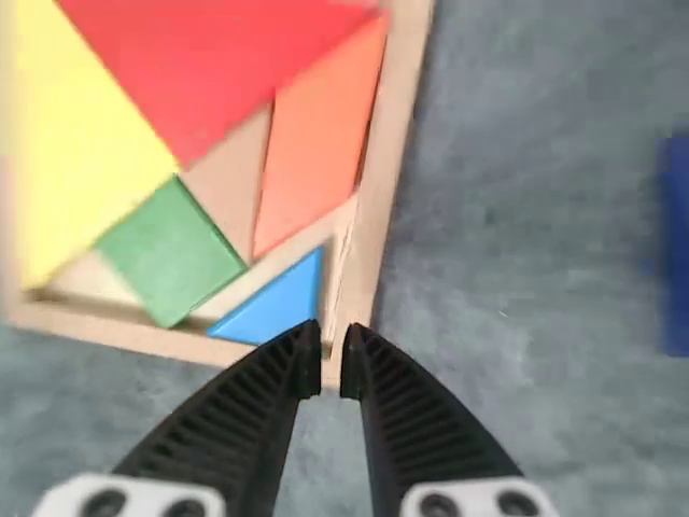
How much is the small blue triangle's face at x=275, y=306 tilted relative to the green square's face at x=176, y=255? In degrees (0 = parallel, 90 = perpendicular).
5 degrees

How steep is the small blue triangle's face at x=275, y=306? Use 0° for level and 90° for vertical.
1 degree

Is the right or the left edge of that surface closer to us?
the right edge

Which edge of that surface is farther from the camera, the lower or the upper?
the lower edge

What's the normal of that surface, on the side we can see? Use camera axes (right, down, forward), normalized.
x=-0.10, y=0.30, z=-0.95

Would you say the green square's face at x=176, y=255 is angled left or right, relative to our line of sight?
left

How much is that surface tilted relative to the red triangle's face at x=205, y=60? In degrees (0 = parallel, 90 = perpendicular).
2 degrees

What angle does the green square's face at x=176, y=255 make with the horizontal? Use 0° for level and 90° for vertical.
4 degrees

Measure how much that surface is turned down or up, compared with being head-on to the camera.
down by 14 degrees

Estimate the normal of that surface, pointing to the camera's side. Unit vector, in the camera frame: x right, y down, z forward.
x=-0.15, y=0.22, z=-0.96

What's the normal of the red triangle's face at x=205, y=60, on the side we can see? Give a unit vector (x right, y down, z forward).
x=-0.14, y=0.26, z=-0.95

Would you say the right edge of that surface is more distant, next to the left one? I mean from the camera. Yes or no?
no

